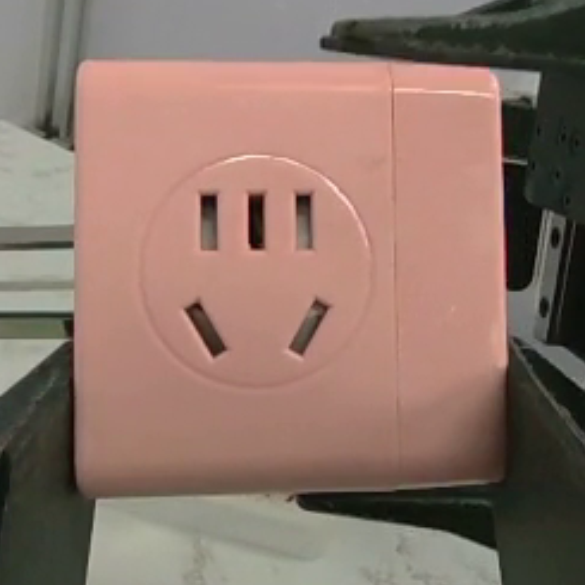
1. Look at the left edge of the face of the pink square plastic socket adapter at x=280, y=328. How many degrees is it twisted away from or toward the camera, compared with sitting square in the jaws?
4° toward
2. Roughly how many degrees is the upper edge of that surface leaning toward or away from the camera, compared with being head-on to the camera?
1° away
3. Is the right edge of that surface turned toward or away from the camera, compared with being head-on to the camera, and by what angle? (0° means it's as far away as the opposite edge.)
2° away
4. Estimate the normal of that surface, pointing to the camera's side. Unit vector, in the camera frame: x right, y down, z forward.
(0.04, -0.06, -1.00)
